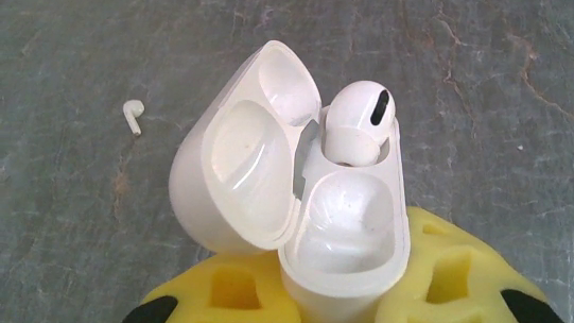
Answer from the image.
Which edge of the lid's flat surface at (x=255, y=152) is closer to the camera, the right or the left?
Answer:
the left edge
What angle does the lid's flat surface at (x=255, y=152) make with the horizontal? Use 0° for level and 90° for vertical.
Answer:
58 degrees
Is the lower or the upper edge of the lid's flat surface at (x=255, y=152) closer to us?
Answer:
the lower edge
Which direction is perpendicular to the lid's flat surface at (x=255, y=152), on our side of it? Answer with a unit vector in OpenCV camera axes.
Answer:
[0.73, -0.45, -0.51]
